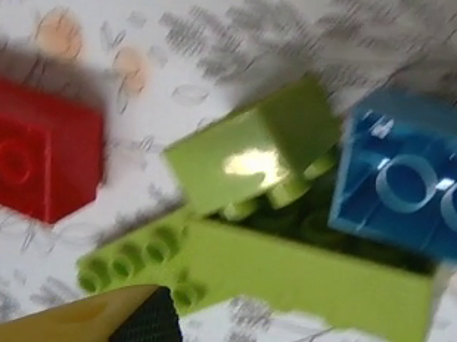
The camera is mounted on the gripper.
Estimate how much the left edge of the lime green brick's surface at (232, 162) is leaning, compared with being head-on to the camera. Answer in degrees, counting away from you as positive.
31
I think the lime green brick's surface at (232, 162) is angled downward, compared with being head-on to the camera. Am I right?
Yes.
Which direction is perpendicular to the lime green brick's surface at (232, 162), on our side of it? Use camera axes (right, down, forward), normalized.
x=-0.48, y=0.37, z=-0.79
